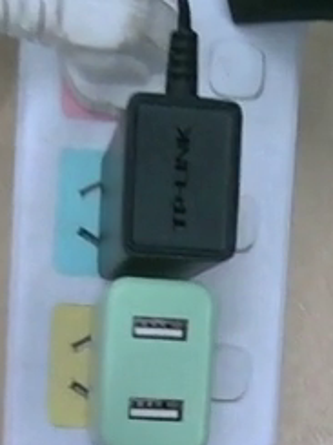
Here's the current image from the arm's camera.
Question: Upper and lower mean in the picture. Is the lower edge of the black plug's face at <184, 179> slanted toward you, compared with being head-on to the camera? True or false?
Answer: True.

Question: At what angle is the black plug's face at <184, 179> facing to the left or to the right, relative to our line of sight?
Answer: 9° right.

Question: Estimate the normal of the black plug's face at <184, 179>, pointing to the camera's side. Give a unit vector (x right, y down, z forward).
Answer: (0.13, -0.18, -0.98)

